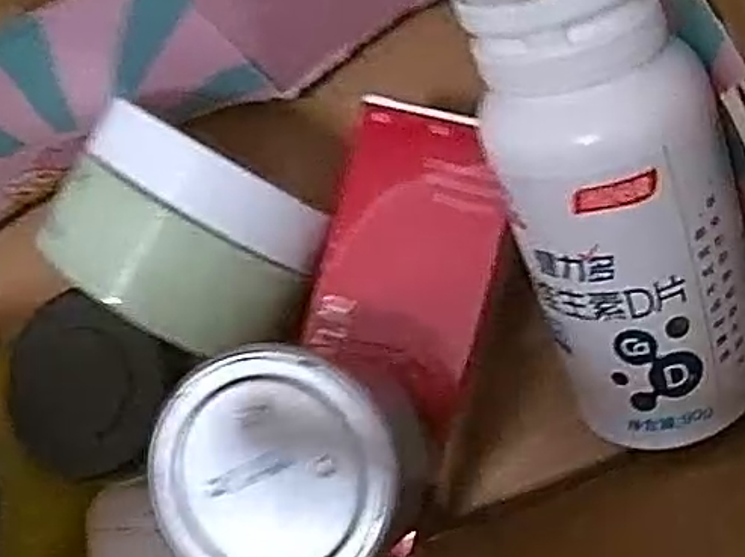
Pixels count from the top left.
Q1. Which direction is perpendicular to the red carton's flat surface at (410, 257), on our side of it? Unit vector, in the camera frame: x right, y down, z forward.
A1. x=-0.24, y=-0.08, z=-0.97

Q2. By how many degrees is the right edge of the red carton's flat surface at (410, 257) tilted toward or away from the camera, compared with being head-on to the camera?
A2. toward by 12 deg

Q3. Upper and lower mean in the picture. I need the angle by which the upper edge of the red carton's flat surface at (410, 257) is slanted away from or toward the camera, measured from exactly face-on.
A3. away by 6 deg

